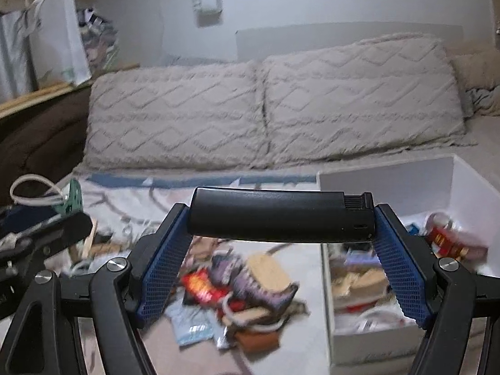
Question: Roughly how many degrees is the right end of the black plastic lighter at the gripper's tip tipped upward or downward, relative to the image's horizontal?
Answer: downward by 4 degrees

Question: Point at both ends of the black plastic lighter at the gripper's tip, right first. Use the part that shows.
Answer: (375, 220) and (187, 207)

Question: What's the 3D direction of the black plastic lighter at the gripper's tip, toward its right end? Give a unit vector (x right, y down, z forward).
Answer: x=0.98, y=0.07, z=-0.19

